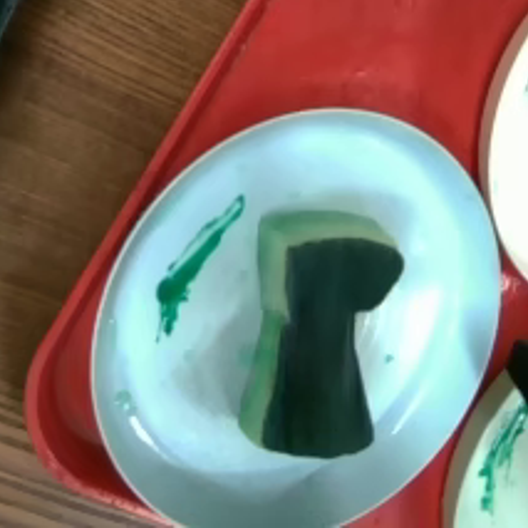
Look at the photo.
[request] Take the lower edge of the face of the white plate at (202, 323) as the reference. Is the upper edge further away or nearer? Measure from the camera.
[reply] nearer
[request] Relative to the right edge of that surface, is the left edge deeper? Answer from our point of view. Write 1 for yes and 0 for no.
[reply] 0
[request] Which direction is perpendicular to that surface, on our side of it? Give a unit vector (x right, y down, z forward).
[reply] x=0.41, y=0.35, z=-0.84
